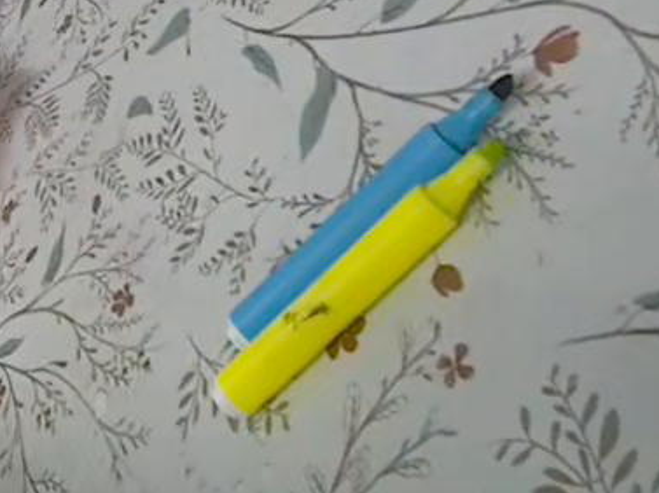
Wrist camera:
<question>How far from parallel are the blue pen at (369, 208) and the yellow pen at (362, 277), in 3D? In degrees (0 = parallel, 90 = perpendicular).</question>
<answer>2 deg</answer>
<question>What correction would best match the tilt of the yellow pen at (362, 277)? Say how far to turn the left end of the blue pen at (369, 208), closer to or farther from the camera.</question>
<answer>turn it 1 deg farther from the camera</answer>
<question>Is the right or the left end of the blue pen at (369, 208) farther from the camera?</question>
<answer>the left end</answer>
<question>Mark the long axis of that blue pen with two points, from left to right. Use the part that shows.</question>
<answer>(231, 332) and (515, 78)</answer>
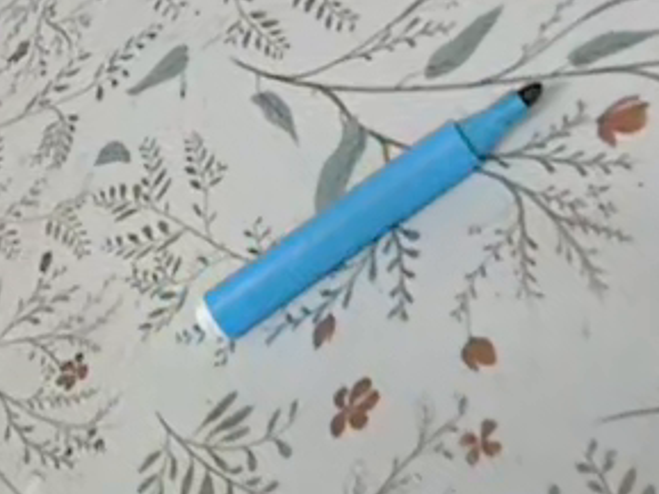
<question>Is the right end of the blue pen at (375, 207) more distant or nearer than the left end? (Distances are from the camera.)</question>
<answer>nearer</answer>
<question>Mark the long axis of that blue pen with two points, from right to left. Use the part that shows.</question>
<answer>(543, 87) and (212, 323)</answer>
